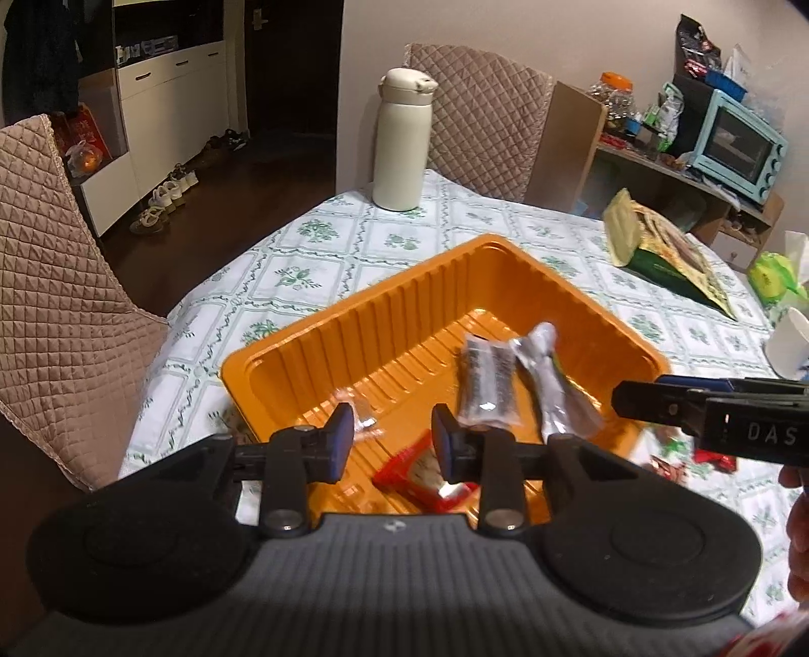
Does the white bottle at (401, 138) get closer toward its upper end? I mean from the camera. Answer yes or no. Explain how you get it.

Ends: upper (409, 67); lower (394, 211)
Axis, lower to upper (right, down, forward): x=0.10, y=-0.69, z=-0.72
Result: yes

